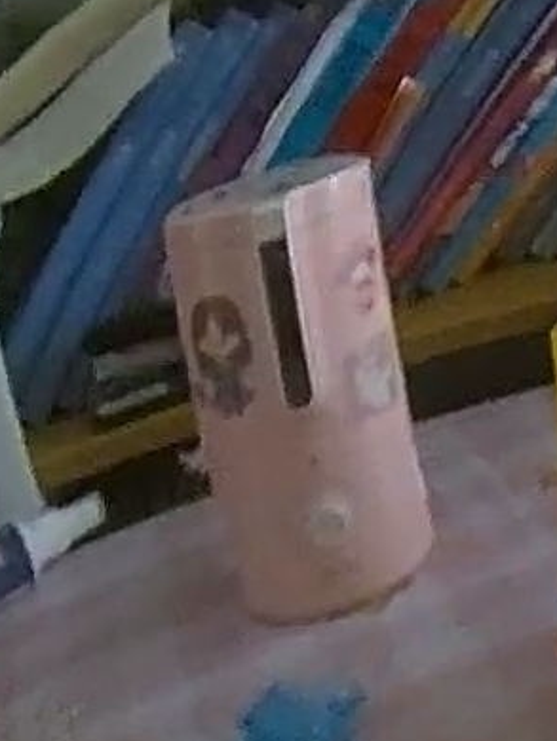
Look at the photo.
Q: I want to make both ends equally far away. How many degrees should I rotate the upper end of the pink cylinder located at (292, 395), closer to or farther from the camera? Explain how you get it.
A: Ends: upper (260, 174); lower (339, 614)
Axis, lower to upper (right, down, forward): x=-0.22, y=-0.94, z=-0.26
Result: turn it farther from the camera by 17 degrees
